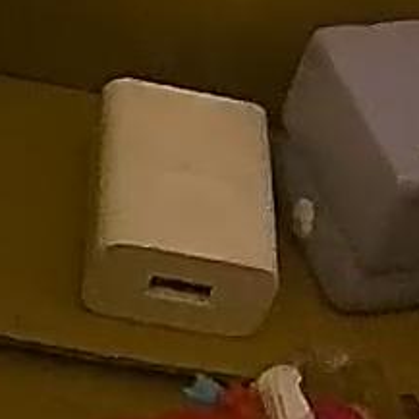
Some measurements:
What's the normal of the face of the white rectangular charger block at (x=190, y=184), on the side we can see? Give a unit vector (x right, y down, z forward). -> x=0.27, y=-0.62, z=-0.73
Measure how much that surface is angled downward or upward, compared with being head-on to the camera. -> 41° up
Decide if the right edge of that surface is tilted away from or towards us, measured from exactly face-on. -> away
